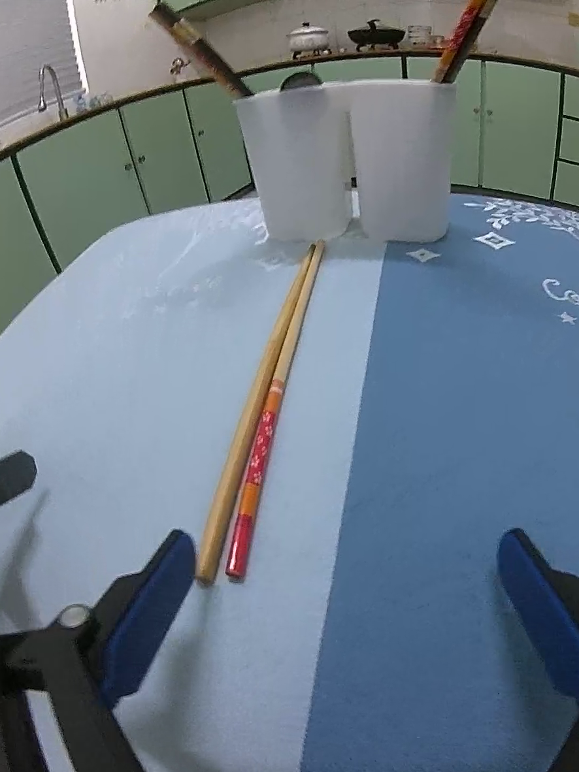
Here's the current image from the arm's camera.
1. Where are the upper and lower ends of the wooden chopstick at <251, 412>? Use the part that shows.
<313, 245> and <201, 582>
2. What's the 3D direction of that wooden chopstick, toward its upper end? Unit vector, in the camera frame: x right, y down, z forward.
[0.20, -0.72, 0.67]
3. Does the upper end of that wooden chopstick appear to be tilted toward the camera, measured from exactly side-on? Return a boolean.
False
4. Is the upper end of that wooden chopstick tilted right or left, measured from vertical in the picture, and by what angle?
Right by 18°.
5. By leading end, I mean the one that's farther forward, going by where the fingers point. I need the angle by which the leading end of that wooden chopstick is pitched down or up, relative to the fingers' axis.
Up by 37°.
